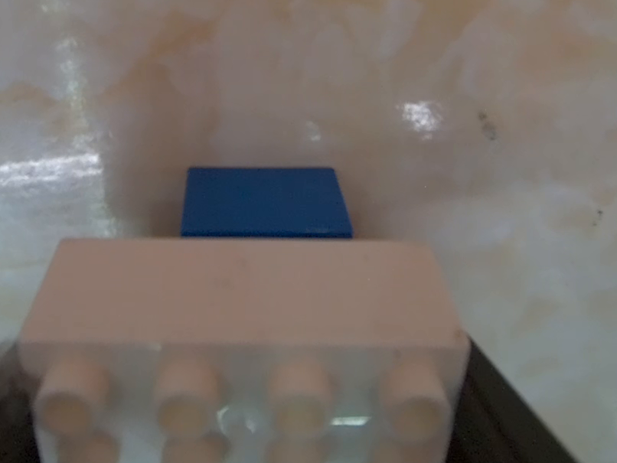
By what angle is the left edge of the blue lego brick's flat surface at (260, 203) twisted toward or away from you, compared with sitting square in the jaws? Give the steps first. Normal (right, down, forward): [0.10, -0.76, -0.65]
Line between the fingertips: [0.99, -0.01, 0.14]
Result: 1° toward
